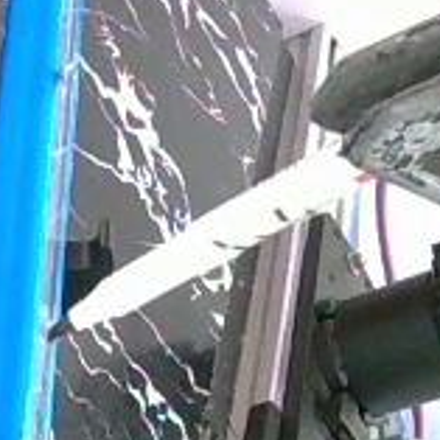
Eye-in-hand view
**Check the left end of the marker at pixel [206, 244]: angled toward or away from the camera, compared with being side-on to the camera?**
away

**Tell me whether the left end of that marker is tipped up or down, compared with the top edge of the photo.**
down

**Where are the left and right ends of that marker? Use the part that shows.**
[66, 324] and [355, 159]

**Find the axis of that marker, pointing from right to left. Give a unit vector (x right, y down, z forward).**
(-0.86, 0.49, 0.17)

